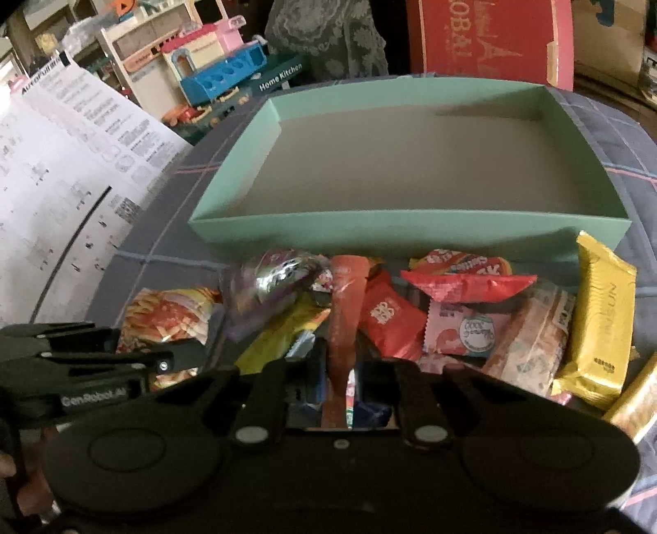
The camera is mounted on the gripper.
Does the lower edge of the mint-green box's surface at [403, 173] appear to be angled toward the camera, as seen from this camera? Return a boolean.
true

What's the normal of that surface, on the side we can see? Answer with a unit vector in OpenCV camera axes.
x=-0.27, y=-0.53, z=-0.80

